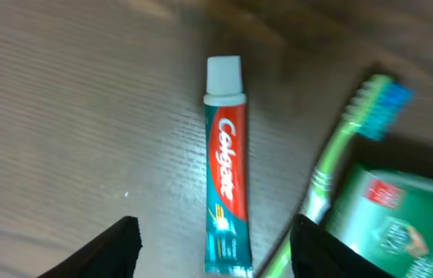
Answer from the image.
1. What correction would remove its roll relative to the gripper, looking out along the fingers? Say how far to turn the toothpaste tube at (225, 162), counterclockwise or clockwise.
Turn it 3° clockwise
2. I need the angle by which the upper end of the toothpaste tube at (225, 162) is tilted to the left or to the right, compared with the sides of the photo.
1° to the left
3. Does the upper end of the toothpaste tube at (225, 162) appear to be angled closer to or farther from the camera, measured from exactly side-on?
Closer to the camera
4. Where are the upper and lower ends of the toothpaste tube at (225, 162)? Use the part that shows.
(224, 56) and (227, 276)
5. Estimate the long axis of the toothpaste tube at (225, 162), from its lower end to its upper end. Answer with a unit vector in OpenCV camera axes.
(-0.03, -0.93, -0.37)
